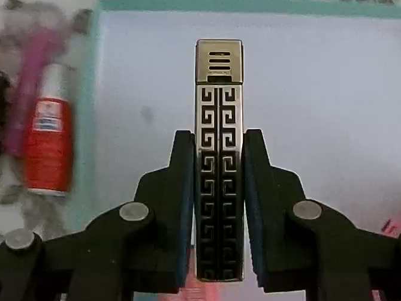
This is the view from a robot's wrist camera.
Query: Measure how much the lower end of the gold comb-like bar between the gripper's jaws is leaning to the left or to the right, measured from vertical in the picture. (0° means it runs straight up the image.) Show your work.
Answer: Ends: lower <221, 281>; upper <216, 39>
Result: right by 1 deg
